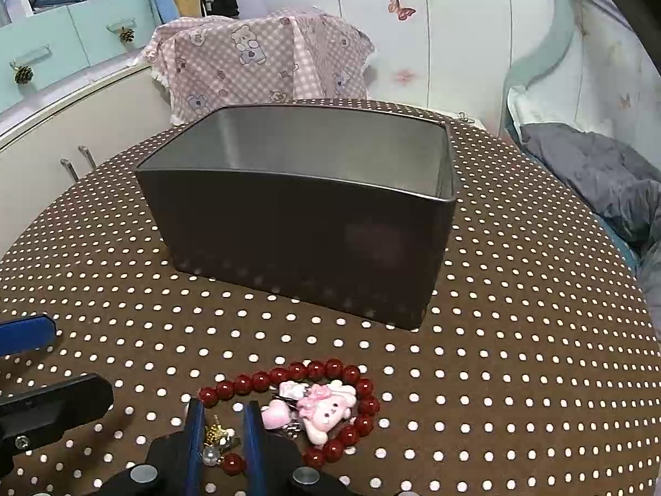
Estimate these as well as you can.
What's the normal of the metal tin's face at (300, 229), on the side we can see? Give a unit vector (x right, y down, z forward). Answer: [-0.28, 0.60, -0.75]
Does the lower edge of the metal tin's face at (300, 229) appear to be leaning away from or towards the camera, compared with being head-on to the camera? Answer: Away
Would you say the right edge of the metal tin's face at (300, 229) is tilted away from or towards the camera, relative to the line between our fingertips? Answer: Towards
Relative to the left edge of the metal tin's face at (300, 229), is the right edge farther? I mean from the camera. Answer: No
